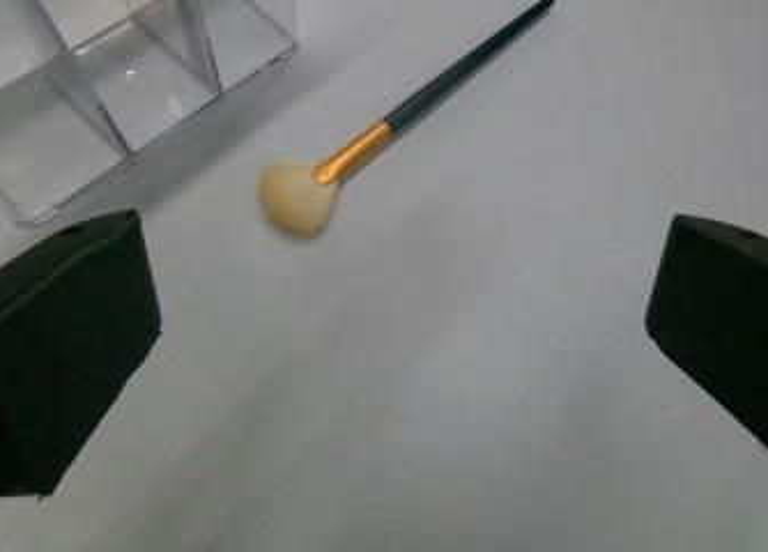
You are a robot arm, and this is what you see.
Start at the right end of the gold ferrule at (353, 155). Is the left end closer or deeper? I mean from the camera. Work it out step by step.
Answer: Ends: left (317, 181); right (390, 128)
Axis, right to left (right, down, forward): [-0.72, 0.61, -0.32]
Result: Closer
